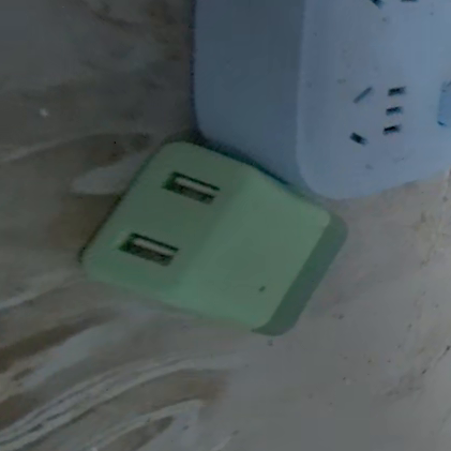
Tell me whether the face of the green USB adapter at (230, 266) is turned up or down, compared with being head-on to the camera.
down
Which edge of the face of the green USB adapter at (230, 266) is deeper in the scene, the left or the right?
right
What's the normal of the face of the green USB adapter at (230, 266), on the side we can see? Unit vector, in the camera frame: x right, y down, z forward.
(0.69, 0.30, -0.66)
